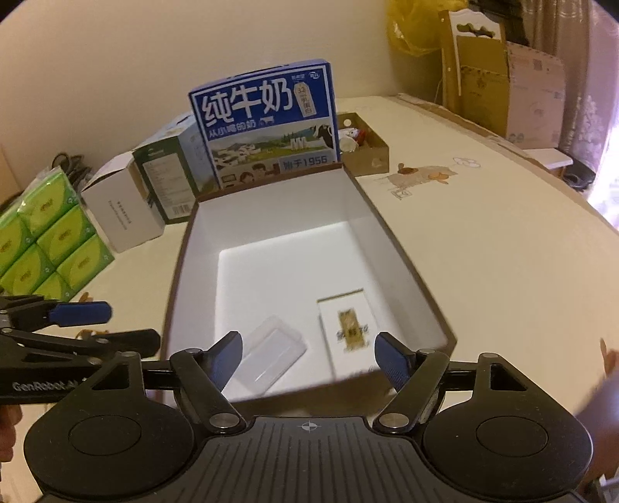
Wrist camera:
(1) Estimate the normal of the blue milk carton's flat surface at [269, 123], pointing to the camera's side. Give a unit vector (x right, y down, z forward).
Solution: (0.08, 0.64, -0.76)
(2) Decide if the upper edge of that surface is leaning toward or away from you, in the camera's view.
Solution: Toward
